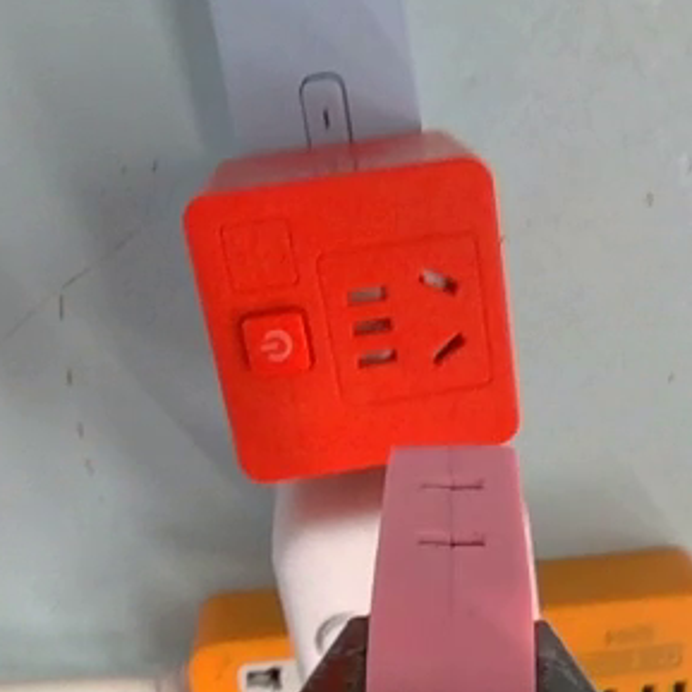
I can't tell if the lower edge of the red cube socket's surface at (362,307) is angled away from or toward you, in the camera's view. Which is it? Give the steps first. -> Normal (right, down, forward): x=0.01, y=0.27, z=-0.96
Result: Away from me.
